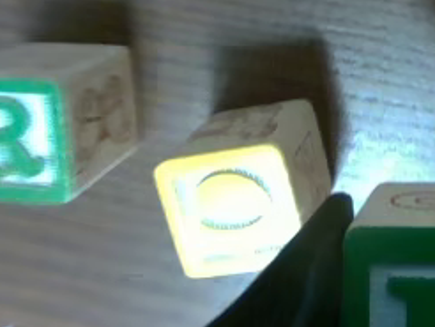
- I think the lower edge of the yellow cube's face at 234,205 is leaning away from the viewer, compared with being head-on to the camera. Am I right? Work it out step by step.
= Normal (right, down, forward): [-0.31, 0.42, -0.85]
Result: yes
